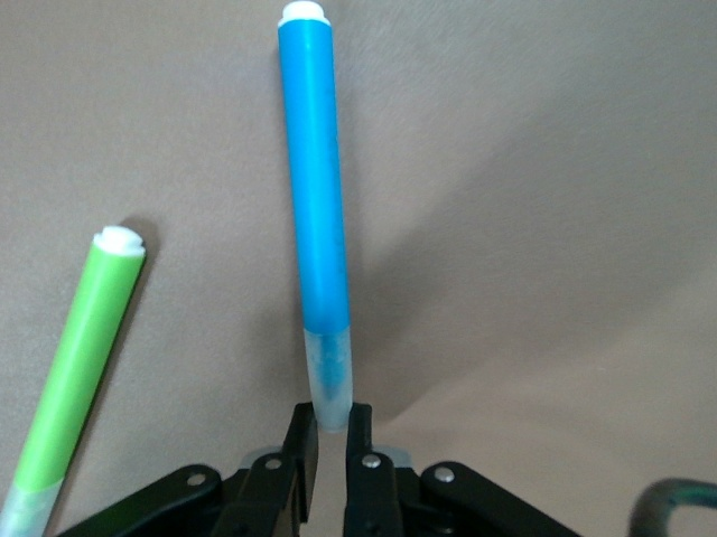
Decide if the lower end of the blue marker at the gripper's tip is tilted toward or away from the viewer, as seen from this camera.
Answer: away
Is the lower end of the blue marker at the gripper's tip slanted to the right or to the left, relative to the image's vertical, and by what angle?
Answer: right by 5°
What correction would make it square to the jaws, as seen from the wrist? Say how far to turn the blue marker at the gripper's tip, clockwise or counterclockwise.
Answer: turn it CW by 3°
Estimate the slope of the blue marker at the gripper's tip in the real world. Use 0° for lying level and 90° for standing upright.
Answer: 0°
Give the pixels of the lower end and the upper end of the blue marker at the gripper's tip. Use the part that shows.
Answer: column 336, row 430 and column 301, row 1
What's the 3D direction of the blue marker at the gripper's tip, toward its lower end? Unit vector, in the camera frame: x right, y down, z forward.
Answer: (0.06, 0.97, 0.22)
